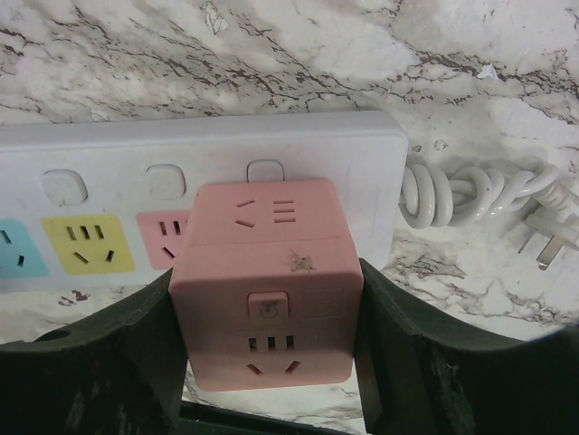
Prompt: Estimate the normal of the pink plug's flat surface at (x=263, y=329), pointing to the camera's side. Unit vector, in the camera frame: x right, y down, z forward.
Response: x=0.08, y=0.51, z=-0.86

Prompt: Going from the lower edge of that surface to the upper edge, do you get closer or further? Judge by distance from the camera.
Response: closer

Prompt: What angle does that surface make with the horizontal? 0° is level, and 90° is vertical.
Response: 3°

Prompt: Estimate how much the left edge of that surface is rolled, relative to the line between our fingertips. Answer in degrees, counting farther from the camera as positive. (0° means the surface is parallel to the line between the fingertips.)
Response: -5

